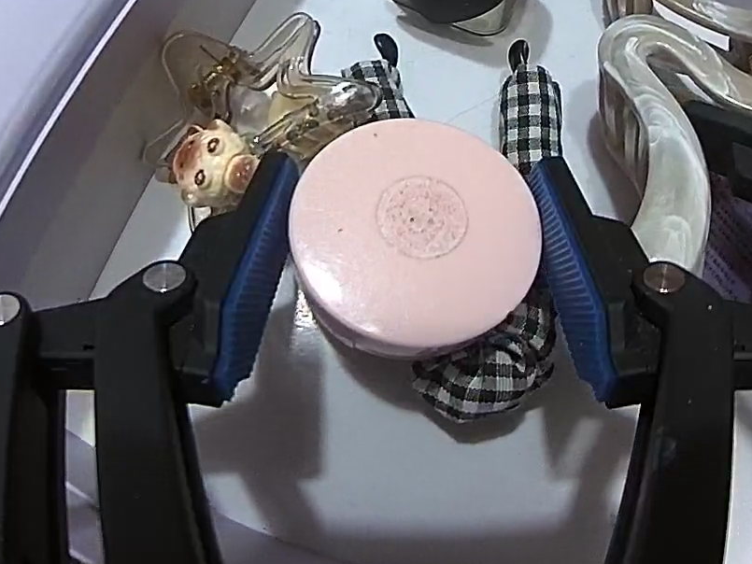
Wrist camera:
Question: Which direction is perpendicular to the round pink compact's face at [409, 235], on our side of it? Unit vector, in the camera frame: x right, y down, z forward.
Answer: [0.07, -0.15, -0.99]

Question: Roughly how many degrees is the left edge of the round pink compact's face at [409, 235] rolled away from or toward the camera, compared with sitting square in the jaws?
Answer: Toward by 6°.

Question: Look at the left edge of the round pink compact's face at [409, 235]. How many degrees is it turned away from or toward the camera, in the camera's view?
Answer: Toward by 7°.

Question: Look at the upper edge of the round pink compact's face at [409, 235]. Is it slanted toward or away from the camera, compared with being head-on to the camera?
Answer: Away.

